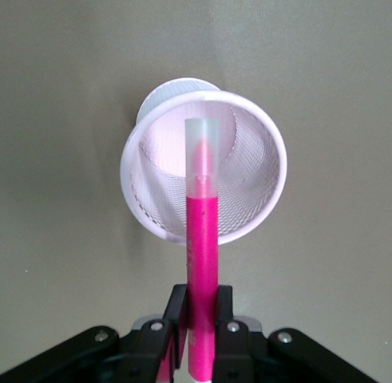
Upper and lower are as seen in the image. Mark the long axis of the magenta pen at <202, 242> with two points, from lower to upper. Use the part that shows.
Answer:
<202, 382> and <201, 118>
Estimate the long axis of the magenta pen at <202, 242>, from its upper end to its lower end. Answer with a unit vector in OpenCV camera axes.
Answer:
[0.00, 0.99, 0.10]
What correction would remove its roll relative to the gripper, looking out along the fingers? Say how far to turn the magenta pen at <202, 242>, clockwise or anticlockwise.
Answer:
Turn it anticlockwise by 1 degree
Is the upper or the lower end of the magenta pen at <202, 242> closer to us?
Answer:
Upper
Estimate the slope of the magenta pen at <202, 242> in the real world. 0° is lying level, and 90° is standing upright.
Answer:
18 degrees
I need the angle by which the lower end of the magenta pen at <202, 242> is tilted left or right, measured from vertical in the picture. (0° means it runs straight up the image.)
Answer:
0 degrees
